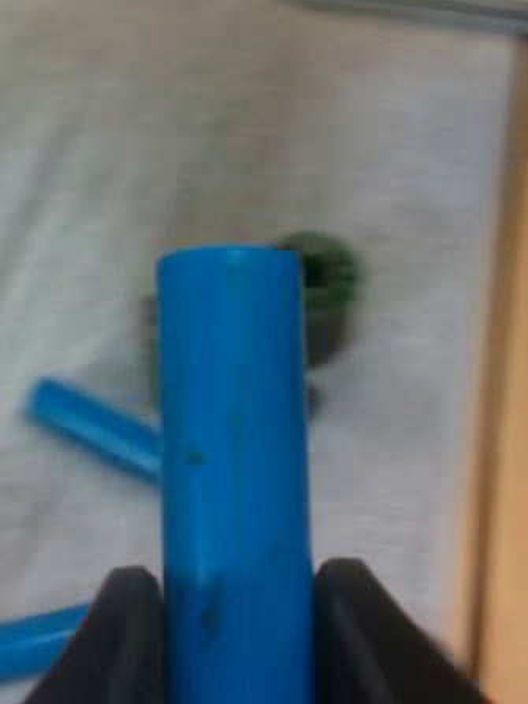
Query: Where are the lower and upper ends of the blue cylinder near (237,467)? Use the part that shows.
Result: (245,703) and (230,247)
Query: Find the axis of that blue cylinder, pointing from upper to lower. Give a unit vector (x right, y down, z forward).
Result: (0.04, 0.99, -0.09)
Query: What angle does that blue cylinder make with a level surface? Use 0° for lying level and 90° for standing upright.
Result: 27 degrees.
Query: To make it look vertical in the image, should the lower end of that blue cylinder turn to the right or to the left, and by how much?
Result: Turn it 2 degrees left.
